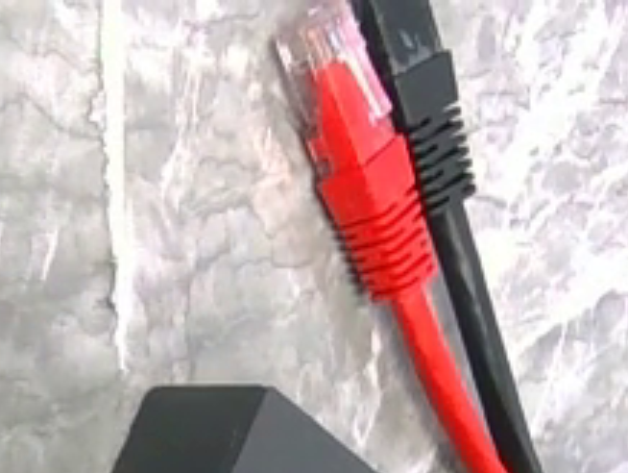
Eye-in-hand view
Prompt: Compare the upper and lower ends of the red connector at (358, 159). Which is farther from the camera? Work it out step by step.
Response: Ends: upper (307, 10); lower (406, 298)
Axis, lower to upper (right, down, forward): [-0.38, -0.90, -0.21]
Result: Lower

